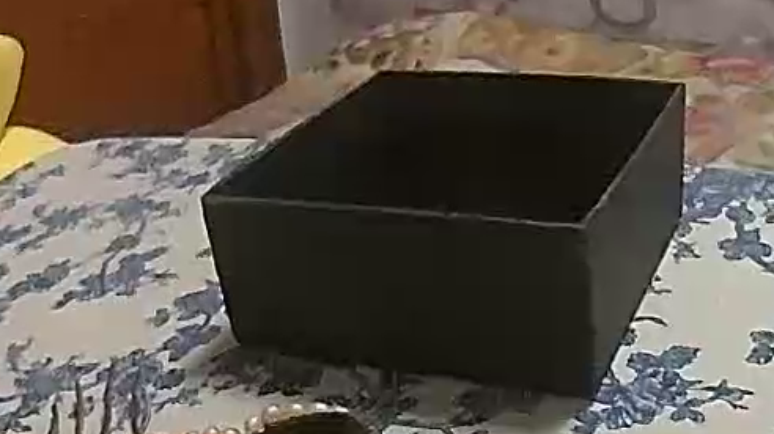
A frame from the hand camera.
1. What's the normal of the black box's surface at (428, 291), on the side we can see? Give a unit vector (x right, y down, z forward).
(-0.45, 0.45, -0.77)
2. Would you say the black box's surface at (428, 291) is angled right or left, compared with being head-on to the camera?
Left.
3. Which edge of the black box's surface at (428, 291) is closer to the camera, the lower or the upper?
The upper edge.
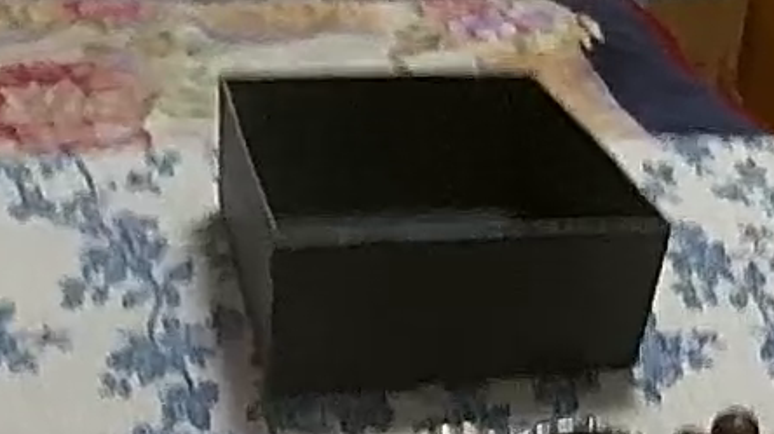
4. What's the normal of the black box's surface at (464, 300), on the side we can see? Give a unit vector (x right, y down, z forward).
(0.23, 0.49, -0.84)
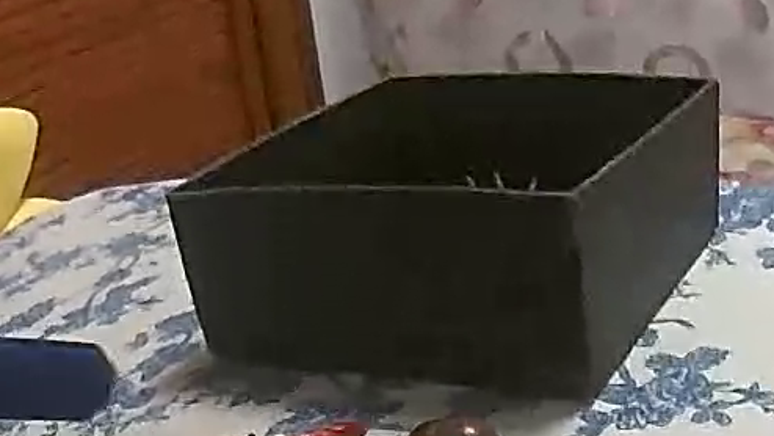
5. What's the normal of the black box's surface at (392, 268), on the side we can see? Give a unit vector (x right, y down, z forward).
(-0.50, 0.39, -0.77)
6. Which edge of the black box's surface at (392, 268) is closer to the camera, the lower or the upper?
The upper edge.
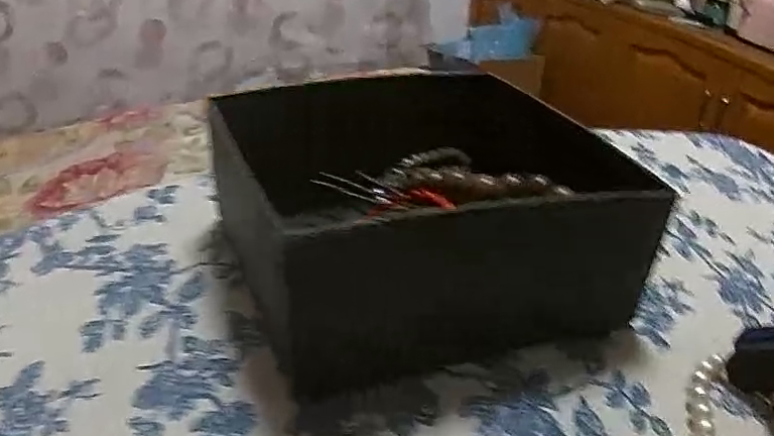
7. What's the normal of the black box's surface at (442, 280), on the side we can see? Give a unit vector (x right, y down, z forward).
(0.37, 0.47, -0.80)
